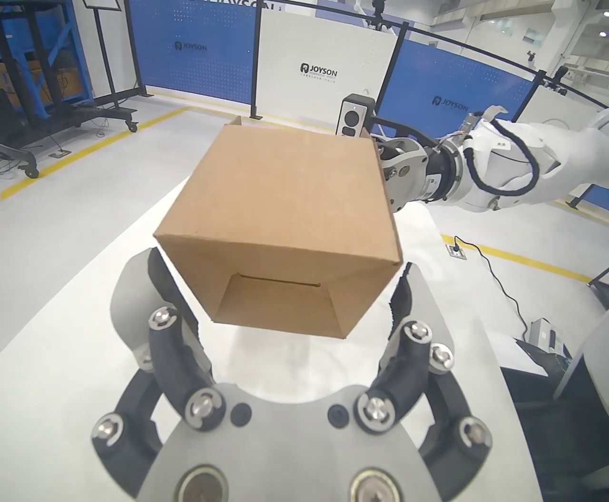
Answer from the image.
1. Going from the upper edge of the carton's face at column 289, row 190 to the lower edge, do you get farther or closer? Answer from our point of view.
closer
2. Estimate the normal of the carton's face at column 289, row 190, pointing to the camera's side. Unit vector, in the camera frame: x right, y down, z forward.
[0.12, -0.60, -0.79]
